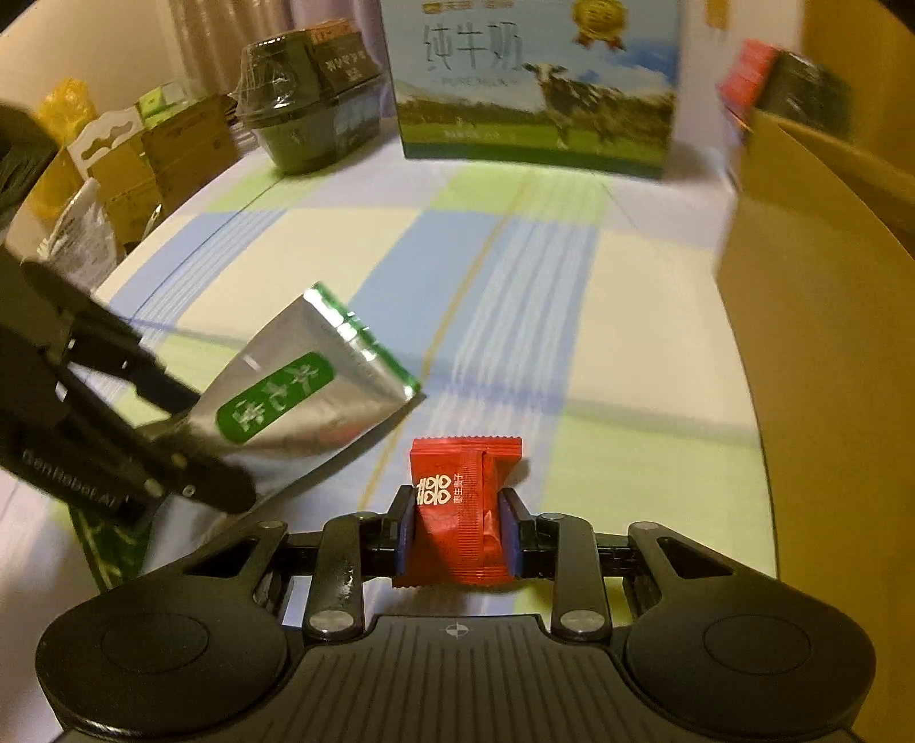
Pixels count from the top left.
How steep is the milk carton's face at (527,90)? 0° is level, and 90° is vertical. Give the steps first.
Normal (right, down, forward): x=-0.29, y=0.74, z=-0.60
Up: x=-0.08, y=-0.64, z=-0.76
Result: 90 degrees
